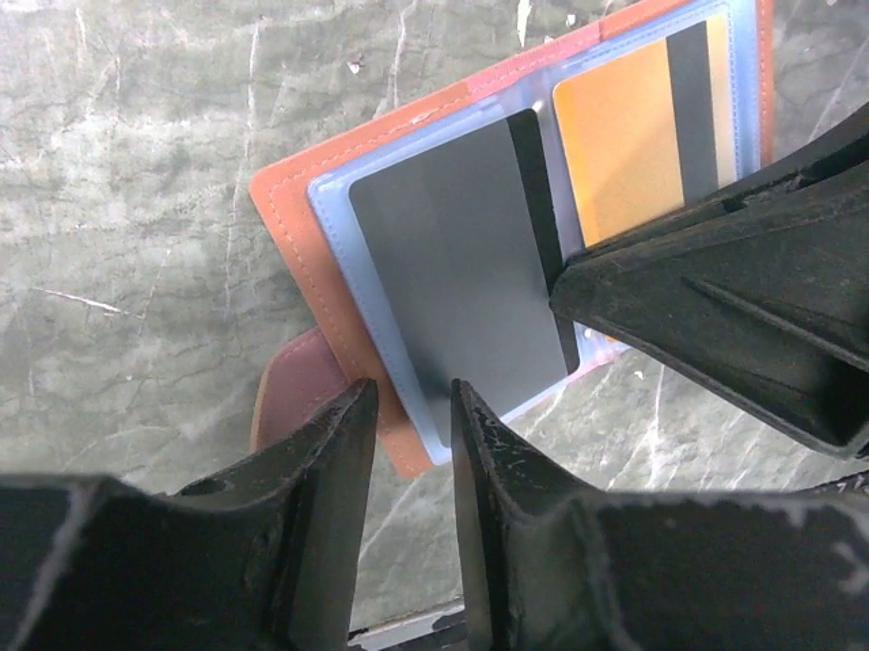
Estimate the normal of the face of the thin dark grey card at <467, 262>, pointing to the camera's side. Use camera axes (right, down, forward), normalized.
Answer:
x=0.38, y=0.34, z=-0.86
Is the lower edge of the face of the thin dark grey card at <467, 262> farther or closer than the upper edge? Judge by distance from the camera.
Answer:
farther
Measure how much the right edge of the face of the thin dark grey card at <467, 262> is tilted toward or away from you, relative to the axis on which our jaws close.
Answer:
away from me by 24°
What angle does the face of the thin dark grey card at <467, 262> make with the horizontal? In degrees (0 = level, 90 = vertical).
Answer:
1°
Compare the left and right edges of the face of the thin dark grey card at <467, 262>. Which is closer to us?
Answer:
the left edge
